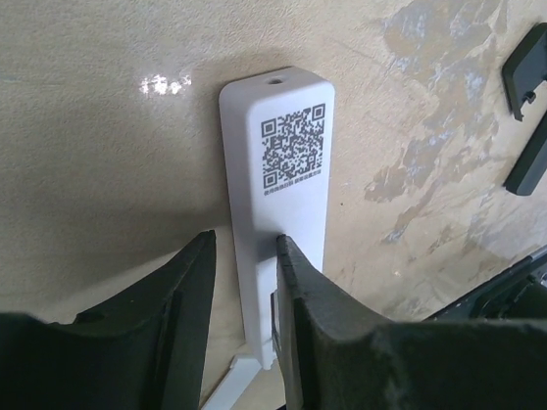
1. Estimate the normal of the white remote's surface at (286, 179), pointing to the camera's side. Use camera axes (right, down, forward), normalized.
[0.56, 0.52, -0.65]
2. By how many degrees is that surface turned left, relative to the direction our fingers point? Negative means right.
-33
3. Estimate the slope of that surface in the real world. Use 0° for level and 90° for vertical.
0°
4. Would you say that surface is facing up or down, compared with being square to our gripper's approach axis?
Up
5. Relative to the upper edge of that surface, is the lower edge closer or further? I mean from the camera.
Further
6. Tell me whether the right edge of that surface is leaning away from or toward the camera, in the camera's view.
Away from the camera
